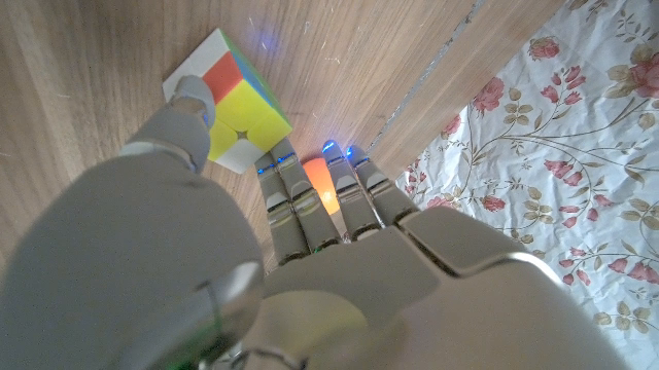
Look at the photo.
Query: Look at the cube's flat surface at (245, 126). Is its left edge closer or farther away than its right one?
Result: closer
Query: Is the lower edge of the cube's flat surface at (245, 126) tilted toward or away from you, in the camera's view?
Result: away
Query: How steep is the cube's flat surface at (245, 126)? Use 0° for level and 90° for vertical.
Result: 11 degrees
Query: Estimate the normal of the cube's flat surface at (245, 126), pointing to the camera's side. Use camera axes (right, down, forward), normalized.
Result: (0.42, 0.75, -0.52)
